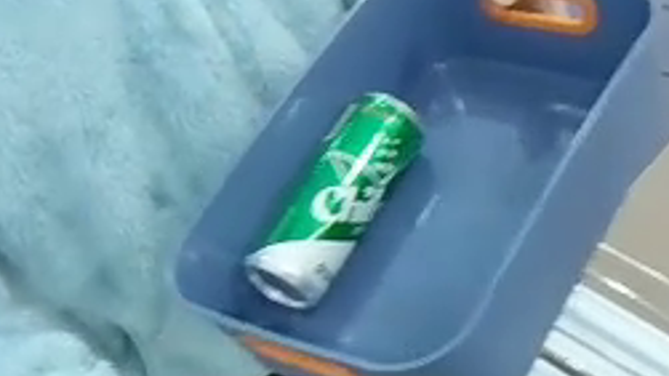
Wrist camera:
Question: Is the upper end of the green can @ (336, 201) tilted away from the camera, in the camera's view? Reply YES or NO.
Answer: YES

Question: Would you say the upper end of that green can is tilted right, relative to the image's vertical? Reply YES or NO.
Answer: YES

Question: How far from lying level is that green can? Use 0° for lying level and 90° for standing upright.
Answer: 3 deg

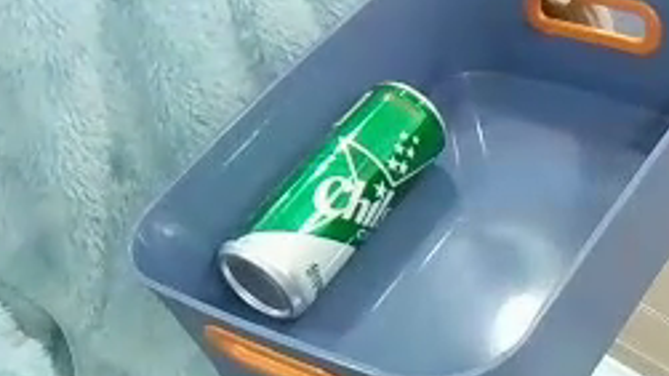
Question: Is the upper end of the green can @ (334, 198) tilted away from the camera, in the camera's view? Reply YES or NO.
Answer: YES

